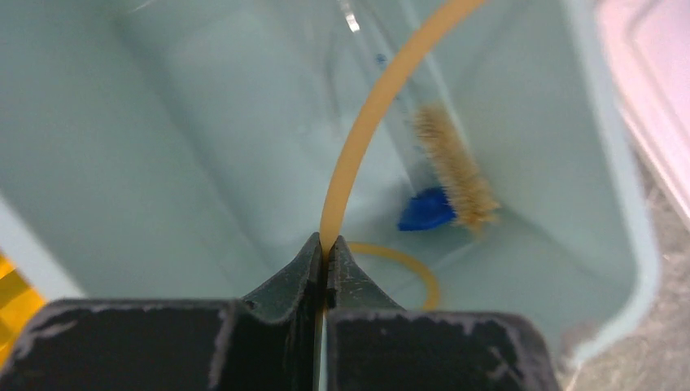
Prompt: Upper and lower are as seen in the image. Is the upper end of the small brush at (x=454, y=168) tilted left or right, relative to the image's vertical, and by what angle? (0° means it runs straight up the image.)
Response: 27 degrees left

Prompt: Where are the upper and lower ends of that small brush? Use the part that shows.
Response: (x=423, y=106) and (x=486, y=231)

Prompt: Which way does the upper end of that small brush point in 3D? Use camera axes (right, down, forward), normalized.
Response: (-0.44, -0.90, 0.03)

